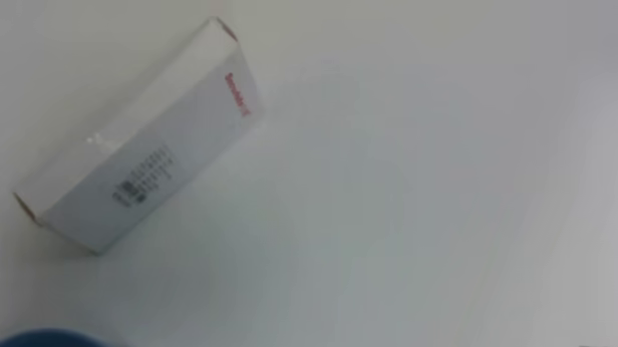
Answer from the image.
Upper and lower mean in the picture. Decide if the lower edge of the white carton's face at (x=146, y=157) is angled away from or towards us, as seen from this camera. Away.
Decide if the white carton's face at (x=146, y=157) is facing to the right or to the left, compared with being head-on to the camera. Right.
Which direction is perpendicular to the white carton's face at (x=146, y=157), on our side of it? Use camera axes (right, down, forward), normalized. (0.67, 0.65, -0.36)
